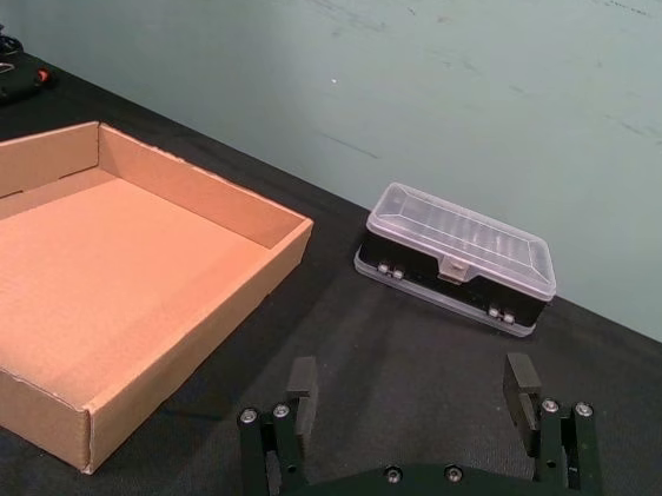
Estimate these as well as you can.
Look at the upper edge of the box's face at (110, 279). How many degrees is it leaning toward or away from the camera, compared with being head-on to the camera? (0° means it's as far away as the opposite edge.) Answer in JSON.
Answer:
{"direction": "away", "degrees": 50}
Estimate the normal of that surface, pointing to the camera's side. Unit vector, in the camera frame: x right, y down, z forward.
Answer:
x=0.26, y=-0.81, z=-0.53
